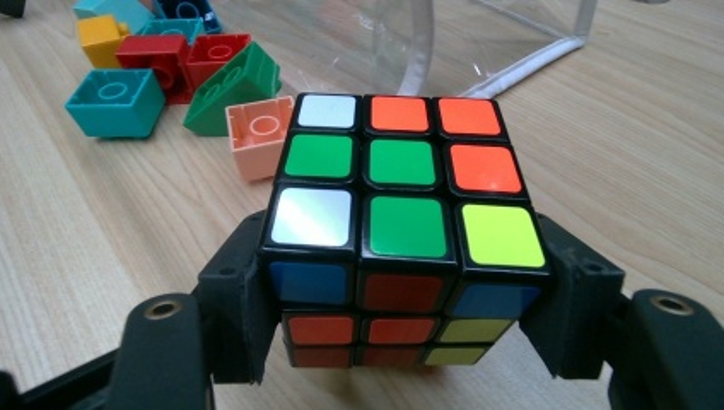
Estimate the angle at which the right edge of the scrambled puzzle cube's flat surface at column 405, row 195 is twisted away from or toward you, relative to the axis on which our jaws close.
3° away
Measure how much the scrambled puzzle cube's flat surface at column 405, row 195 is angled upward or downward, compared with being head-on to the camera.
39° up
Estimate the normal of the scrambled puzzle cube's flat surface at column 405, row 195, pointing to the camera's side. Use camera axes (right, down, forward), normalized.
x=0.05, y=-0.60, z=-0.80
